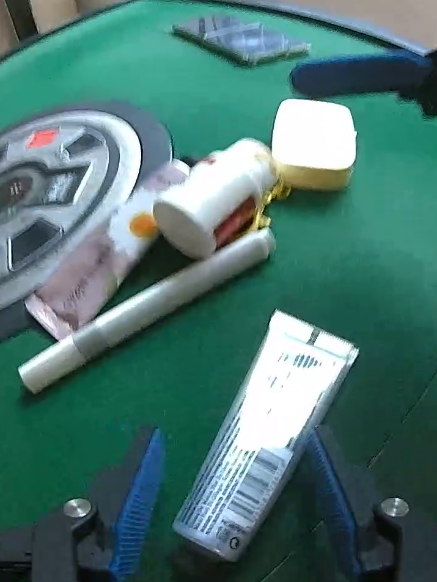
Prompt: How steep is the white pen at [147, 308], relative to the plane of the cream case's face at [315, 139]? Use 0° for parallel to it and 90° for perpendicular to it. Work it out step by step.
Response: Ends: right [275, 239]; left [24, 384]
Axis, left to right (right, down, forward): (0.86, -0.48, 0.18)
Other normal: (-0.11, -0.47, -0.88)
Result: 2°

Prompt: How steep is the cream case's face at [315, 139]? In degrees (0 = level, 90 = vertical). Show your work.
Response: Normal (right, down, forward): (-0.11, -0.47, -0.88)
Up: (-0.08, -0.54, -0.84)
Result: 5°

